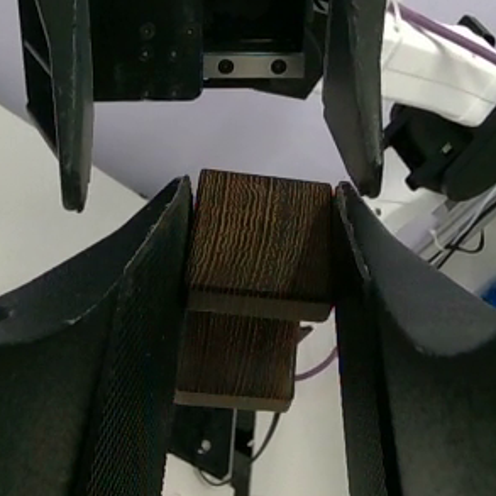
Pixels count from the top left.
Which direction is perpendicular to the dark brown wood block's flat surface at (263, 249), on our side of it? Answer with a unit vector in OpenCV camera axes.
(0.09, -0.51, -0.85)
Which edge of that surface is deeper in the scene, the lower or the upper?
the upper edge
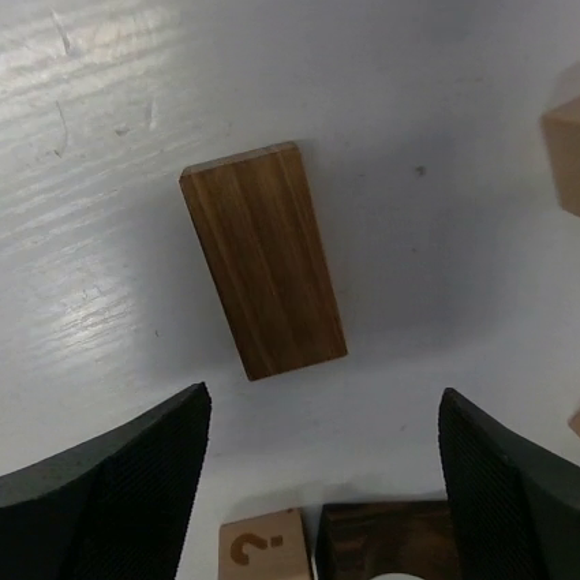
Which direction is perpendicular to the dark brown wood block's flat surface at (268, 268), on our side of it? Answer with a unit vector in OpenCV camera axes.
(0.08, 0.35, -0.93)
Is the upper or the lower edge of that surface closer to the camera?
the upper edge
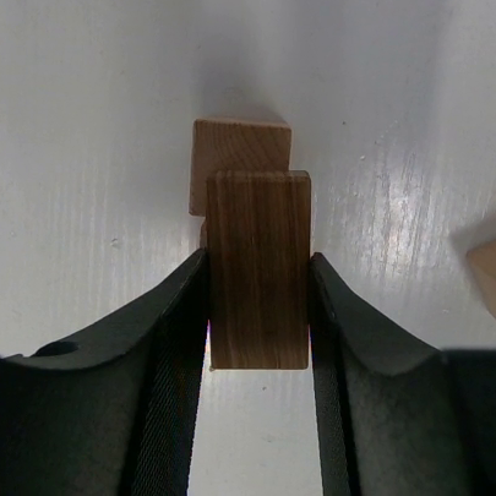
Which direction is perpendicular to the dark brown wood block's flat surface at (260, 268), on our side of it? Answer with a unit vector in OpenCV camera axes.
(-0.05, 0.24, -0.97)
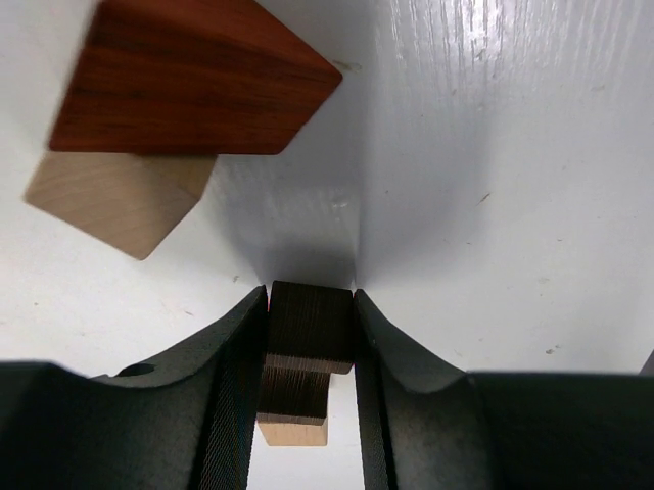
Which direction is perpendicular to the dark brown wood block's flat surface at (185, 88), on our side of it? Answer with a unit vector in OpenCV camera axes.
(0.53, 0.82, -0.22)
